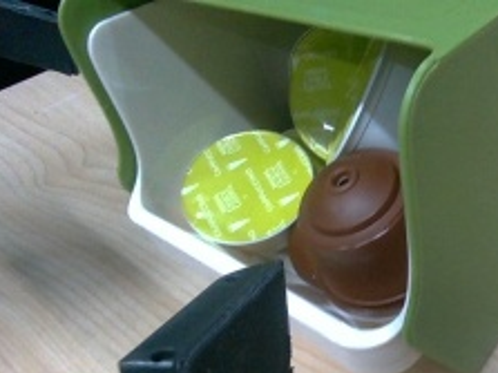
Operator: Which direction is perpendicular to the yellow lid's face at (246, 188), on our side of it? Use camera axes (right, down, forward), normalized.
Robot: [-0.34, -0.42, -0.84]
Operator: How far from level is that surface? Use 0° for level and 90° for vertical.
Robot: 27 degrees
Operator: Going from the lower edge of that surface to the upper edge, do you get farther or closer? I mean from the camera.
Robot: farther
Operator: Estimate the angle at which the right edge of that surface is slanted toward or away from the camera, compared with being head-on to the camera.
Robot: 22 degrees toward
